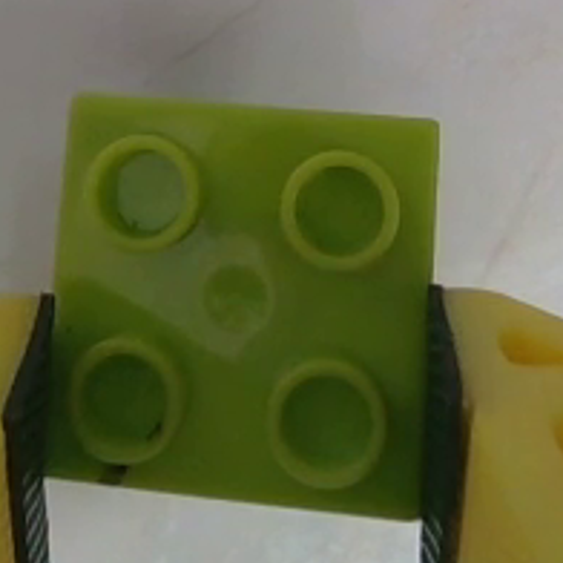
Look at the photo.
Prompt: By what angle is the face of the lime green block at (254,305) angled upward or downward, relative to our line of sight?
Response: Downward by 5°.

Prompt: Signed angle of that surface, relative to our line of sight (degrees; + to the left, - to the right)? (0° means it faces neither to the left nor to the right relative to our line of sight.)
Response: 3

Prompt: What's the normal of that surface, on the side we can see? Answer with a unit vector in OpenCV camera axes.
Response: (-0.03, 0.07, -1.00)

